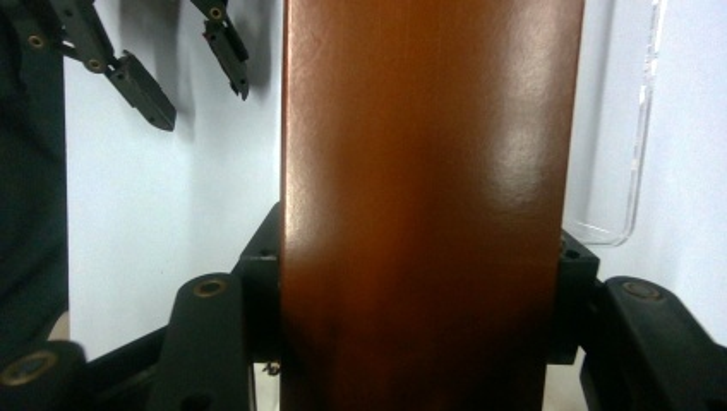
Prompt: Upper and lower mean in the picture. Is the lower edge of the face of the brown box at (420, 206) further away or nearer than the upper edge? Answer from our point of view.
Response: Further away

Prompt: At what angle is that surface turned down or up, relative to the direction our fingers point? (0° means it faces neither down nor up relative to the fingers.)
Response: 9 deg up

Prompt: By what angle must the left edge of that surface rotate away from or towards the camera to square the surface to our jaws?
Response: Turn it 2 deg towards the camera

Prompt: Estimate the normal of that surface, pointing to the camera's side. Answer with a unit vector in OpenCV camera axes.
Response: (-0.02, 0.15, -0.99)

